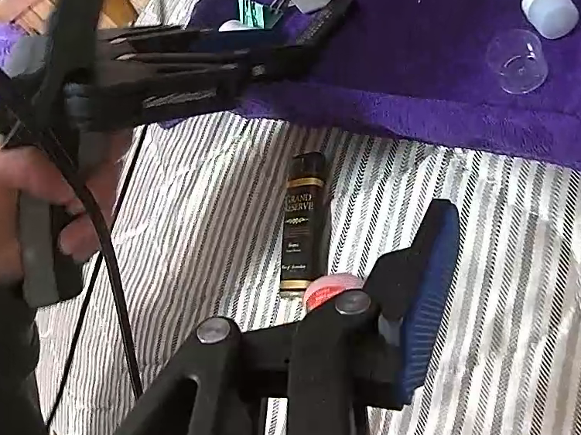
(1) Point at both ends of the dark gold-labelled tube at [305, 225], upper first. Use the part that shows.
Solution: [312, 150] and [302, 300]
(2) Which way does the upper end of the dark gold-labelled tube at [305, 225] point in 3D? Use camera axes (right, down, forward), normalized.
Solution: x=0.11, y=-0.95, z=0.29
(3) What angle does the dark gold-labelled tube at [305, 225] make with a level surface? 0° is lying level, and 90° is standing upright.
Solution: 1°.
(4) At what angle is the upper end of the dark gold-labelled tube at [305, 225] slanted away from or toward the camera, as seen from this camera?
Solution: Away by 17°.
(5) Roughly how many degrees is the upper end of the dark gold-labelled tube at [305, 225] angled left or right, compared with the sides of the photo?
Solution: Right by 4°.
